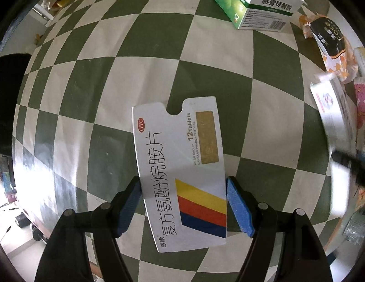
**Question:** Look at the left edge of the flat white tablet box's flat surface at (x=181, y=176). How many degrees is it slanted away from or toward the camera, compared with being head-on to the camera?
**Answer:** away from the camera by 1 deg

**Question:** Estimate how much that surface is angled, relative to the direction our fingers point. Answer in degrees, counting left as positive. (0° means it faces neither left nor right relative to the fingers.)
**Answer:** 1

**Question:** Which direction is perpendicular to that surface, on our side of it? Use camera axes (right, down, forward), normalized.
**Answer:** x=-0.01, y=-0.03, z=-1.00

